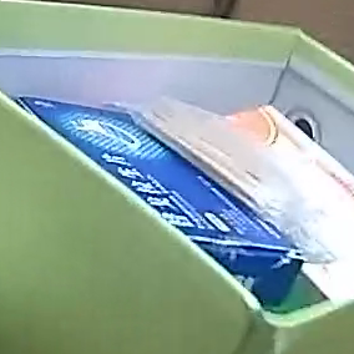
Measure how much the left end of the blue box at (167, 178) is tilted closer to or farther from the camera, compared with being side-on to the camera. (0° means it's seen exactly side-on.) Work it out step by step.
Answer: Ends: left (31, 81); right (297, 280)
Axis, right to left (right, down, forward): (-0.70, -0.48, 0.52)
Result: Farther by 33°
